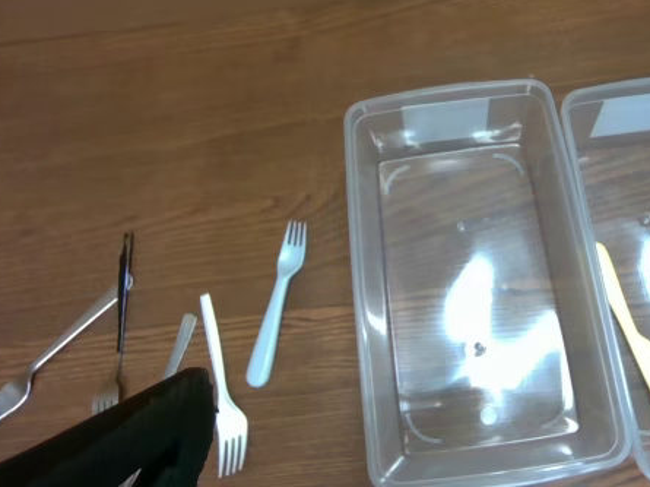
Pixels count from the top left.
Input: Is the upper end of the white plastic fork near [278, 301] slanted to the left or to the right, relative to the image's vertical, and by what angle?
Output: 16° to the right.
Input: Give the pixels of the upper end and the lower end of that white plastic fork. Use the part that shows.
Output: [300, 222] and [253, 386]
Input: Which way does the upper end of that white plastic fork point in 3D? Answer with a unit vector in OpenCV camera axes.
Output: x=0.24, y=-0.94, z=0.22
